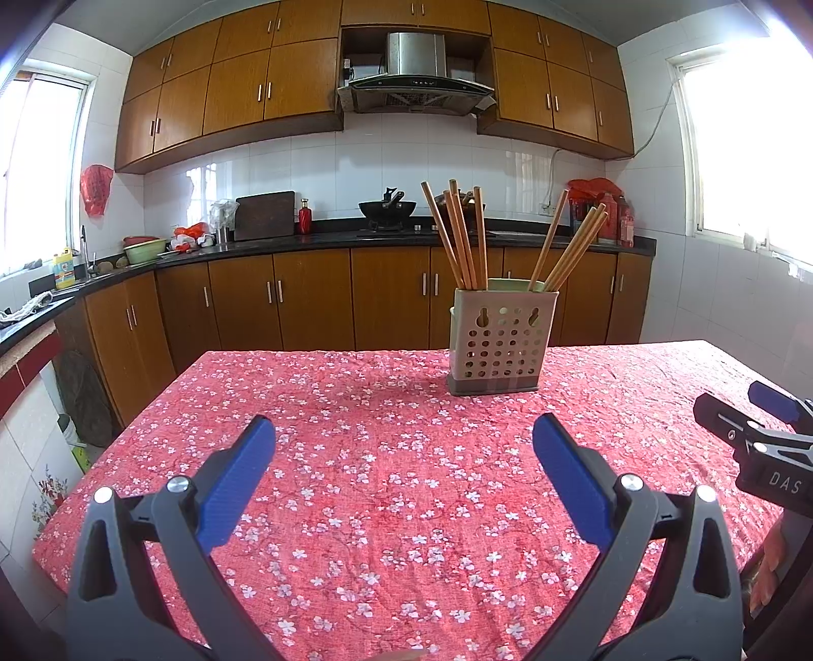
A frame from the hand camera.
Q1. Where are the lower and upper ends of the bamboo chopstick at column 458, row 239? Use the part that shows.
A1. column 468, row 289 and column 446, row 190

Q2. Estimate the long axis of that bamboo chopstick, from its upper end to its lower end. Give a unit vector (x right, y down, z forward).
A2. [0.28, 0.73, 0.63]

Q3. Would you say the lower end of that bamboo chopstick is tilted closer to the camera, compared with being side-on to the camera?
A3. no

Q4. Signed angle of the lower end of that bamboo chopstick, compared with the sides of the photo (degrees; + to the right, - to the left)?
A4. 13

